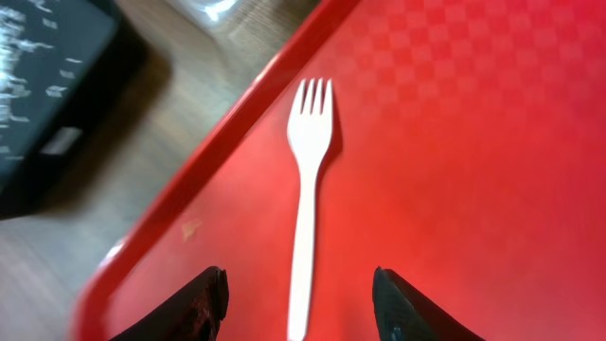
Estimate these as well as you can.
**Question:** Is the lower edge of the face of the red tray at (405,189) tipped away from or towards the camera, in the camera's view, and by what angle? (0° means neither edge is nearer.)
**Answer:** 4° towards

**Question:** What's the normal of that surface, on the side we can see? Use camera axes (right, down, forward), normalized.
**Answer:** [-0.13, -0.13, -0.98]

